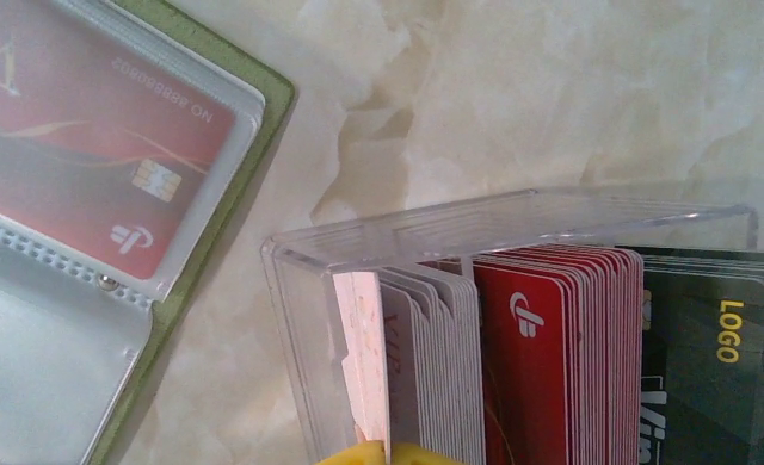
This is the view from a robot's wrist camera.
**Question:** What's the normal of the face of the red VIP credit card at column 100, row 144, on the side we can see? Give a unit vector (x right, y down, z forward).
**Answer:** [0.22, 0.09, -0.97]

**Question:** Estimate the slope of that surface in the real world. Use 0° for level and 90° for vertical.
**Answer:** 5 degrees.

